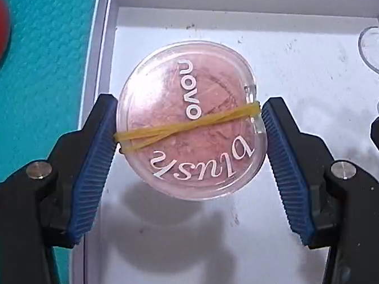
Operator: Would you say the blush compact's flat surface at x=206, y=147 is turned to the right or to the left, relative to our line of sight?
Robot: right
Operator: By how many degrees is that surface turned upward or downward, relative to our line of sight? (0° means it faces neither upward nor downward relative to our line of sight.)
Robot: up by 5°
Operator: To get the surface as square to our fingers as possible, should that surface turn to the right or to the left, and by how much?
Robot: turn it left by 11°
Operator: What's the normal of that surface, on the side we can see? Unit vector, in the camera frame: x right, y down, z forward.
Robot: [0.17, -0.09, -0.98]
